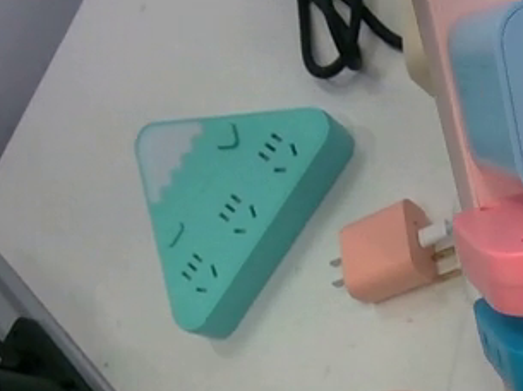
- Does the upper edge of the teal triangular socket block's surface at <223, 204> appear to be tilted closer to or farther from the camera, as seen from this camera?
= Farther from the camera.
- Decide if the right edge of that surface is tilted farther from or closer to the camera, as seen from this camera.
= Closer to the camera.
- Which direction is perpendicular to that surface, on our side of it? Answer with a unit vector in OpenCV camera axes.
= [-0.51, -0.28, -0.81]
